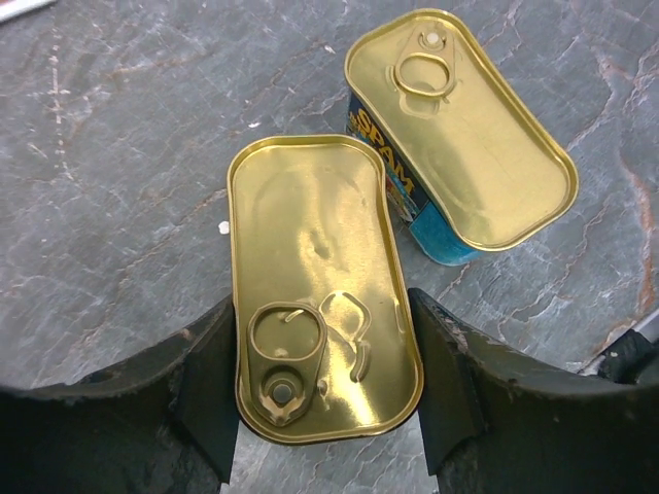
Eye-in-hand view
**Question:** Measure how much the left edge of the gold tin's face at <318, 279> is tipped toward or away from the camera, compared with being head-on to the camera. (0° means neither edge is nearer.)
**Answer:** Away from the camera by 2 deg

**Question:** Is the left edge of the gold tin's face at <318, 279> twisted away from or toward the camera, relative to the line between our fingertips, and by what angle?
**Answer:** Toward the camera by 1 deg

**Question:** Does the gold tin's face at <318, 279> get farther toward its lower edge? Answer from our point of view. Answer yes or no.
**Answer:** No

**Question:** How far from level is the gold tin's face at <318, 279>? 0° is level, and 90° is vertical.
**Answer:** 6 deg

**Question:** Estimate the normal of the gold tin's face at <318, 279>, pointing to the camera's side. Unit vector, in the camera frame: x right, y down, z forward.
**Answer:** (0.00, -0.33, -0.94)

